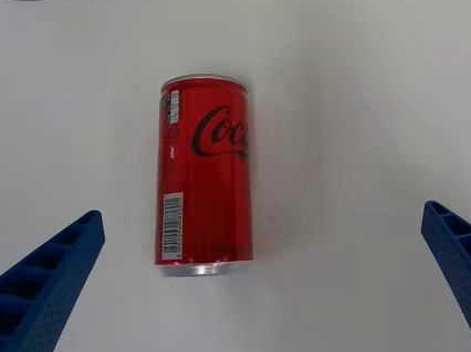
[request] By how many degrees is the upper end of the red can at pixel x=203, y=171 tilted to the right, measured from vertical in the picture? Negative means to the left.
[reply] -1
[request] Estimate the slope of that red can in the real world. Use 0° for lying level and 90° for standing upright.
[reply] 1 degree
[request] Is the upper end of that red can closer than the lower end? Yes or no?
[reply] no
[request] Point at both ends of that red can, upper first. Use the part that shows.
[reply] x=202, y=75 and x=204, y=273
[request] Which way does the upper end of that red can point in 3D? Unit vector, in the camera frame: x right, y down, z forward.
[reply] x=-0.04, y=-0.99, z=0.16
